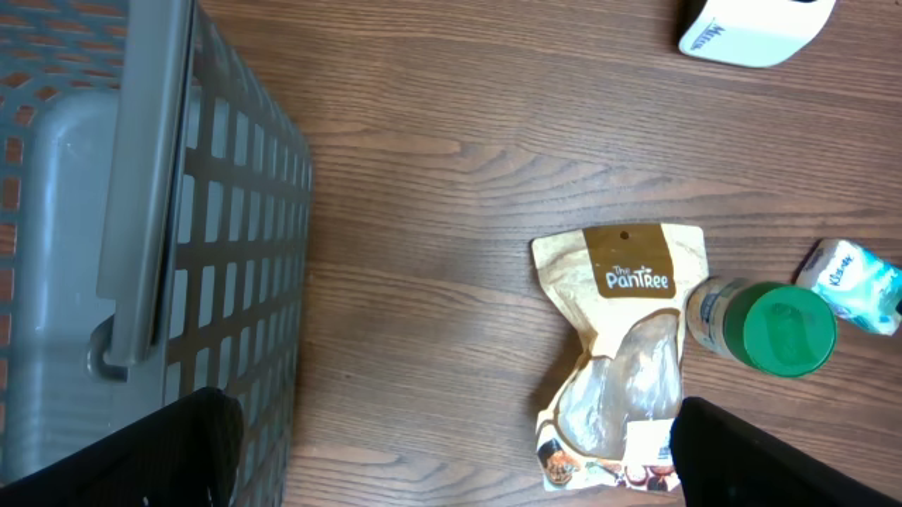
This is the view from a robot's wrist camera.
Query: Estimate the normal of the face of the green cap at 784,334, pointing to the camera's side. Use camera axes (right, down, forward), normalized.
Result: x=-0.03, y=0.02, z=-1.00
